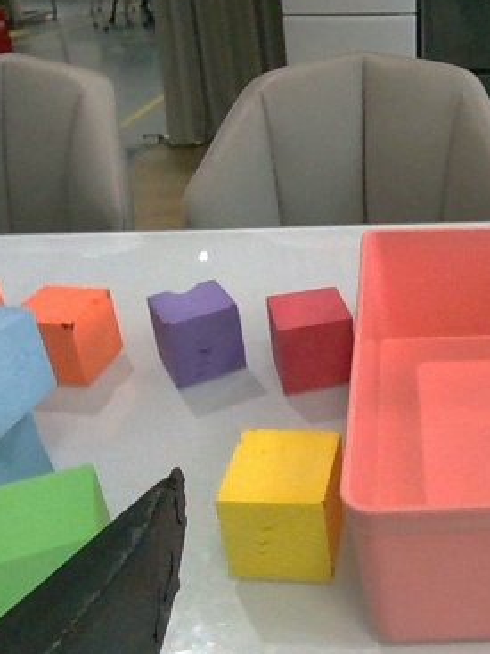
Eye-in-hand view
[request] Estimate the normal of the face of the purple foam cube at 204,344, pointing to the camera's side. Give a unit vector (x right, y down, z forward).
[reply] (0.36, 0.45, -0.82)
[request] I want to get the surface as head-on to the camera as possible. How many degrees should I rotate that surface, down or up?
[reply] turn it 29° up
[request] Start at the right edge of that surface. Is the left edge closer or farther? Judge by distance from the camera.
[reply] closer
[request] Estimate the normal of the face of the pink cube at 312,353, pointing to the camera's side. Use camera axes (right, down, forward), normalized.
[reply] (0.06, 0.51, -0.86)
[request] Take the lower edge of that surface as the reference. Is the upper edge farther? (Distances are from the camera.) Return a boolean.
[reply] false
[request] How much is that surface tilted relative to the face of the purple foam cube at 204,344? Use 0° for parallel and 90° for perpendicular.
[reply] 18°
